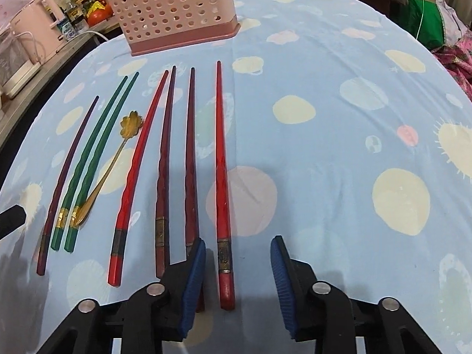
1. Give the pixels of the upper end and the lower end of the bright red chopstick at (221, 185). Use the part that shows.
(218, 61) and (228, 310)
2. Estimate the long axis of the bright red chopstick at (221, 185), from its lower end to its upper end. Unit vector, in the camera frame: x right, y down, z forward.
(-0.06, -0.83, 0.55)
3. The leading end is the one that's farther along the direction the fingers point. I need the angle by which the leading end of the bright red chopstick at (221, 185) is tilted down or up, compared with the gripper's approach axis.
44 degrees up
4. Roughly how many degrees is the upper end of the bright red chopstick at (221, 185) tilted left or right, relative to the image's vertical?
2 degrees left
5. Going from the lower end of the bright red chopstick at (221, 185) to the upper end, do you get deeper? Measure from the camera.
yes
